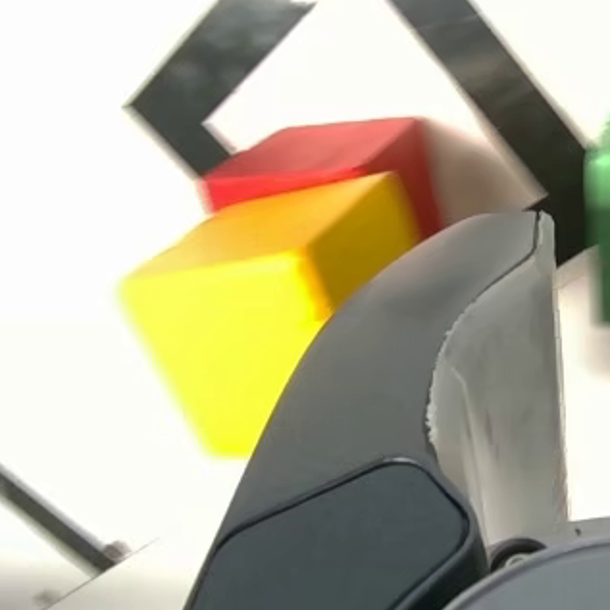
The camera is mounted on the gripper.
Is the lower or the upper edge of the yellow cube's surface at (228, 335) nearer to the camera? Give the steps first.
Normal (right, down, forward): [-0.43, 0.49, -0.76]
Result: the upper edge

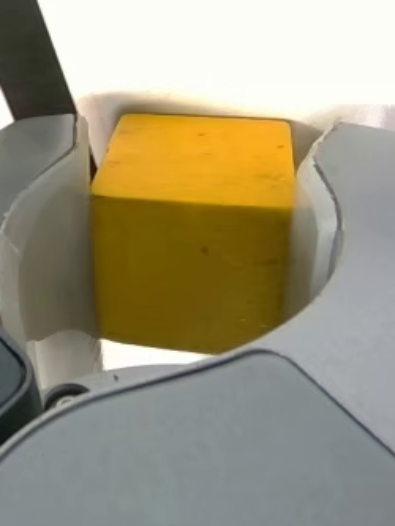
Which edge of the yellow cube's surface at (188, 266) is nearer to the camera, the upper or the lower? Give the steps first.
Normal (right, down, forward): [-0.10, 0.51, -0.85]
Result: the upper edge

